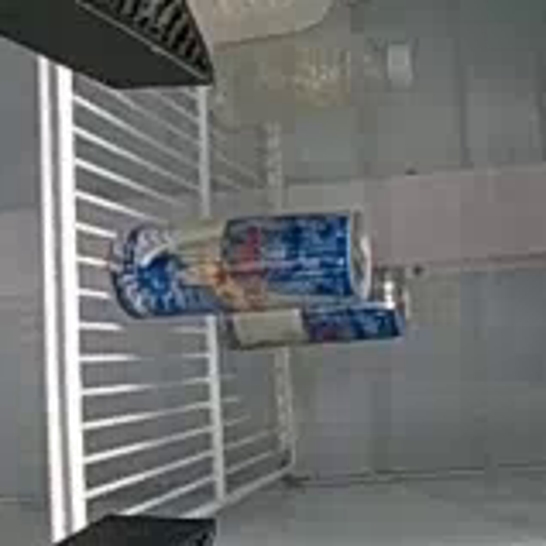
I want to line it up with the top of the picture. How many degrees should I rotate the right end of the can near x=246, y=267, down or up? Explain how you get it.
Ends: right x=370, y=261; left x=111, y=273
Result: turn it down by 3°
